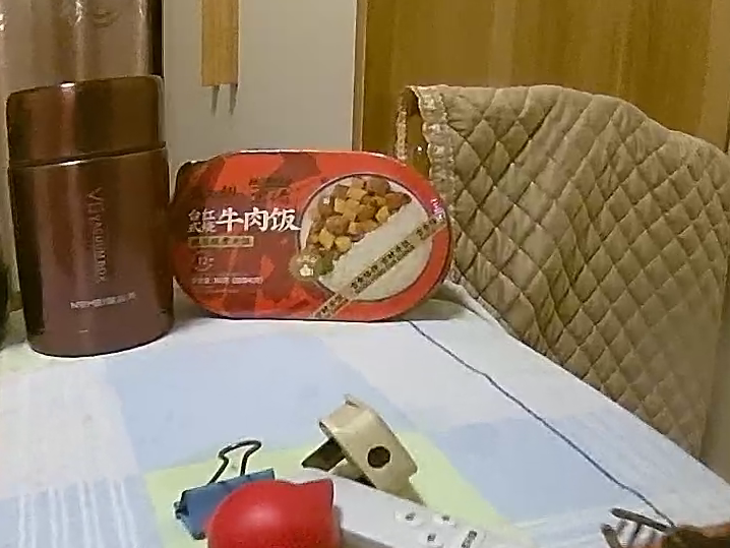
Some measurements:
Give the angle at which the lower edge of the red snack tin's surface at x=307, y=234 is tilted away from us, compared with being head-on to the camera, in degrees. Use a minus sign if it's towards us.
-5
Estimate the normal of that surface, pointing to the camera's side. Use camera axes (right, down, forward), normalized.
x=-0.01, y=-0.03, z=-1.00
